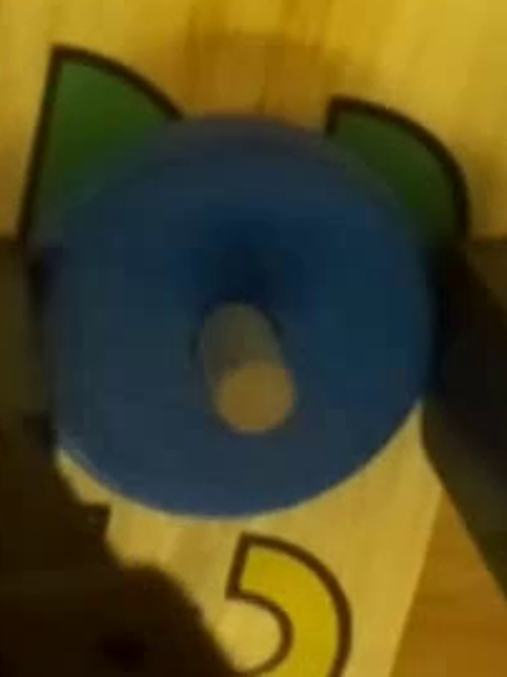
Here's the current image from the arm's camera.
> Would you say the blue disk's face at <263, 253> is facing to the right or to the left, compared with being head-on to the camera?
Right
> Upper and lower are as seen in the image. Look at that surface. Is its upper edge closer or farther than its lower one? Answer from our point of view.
Closer
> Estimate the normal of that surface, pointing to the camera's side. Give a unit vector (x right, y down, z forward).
x=0.18, y=0.29, z=-0.94
